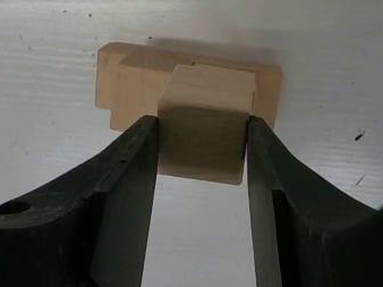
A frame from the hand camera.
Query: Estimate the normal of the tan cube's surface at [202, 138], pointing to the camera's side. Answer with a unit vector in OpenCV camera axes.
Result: (-0.14, 0.42, -0.90)
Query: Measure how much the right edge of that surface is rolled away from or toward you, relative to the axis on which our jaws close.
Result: 4° toward
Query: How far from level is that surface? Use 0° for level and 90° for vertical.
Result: 2°
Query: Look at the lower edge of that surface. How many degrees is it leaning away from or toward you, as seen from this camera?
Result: 24° away
